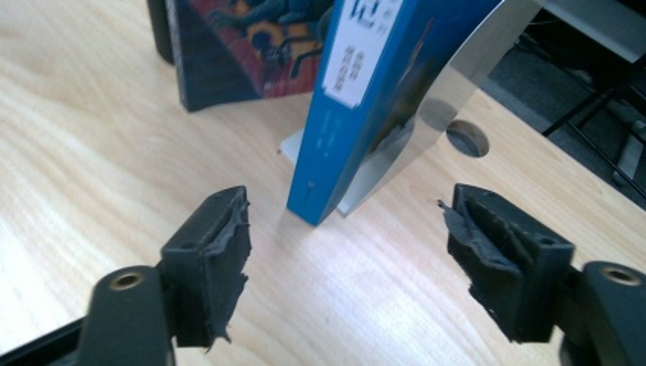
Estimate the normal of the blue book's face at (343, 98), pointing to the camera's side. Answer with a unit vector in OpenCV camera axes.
[-0.43, 0.69, -0.58]
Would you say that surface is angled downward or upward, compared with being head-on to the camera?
down
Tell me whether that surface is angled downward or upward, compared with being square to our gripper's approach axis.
down
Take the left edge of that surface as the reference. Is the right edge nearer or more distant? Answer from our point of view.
nearer
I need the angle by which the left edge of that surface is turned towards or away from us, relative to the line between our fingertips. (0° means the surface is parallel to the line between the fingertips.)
away by 26 degrees
